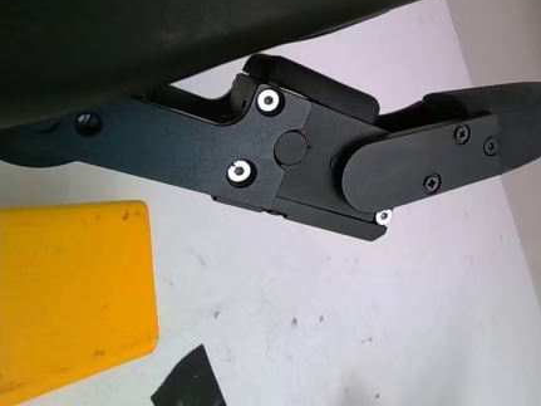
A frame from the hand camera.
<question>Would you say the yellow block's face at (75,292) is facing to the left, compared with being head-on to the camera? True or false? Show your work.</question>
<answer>Normal (right, down, forward): (0.75, -0.10, -0.66)
Result: False.</answer>
